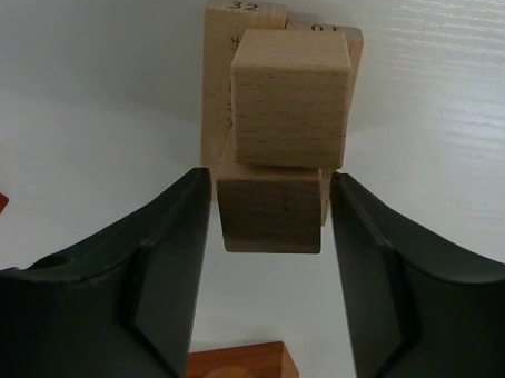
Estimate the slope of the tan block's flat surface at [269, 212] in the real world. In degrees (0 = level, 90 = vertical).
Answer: 3 deg
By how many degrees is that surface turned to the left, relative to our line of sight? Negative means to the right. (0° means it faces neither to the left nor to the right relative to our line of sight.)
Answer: 6
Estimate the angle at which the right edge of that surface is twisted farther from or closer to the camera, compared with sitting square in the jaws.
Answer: closer by 4 deg
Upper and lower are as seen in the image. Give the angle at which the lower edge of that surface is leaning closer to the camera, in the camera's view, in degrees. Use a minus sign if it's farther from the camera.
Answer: -43
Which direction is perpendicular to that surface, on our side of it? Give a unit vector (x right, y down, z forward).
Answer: x=-0.10, y=0.65, z=-0.76
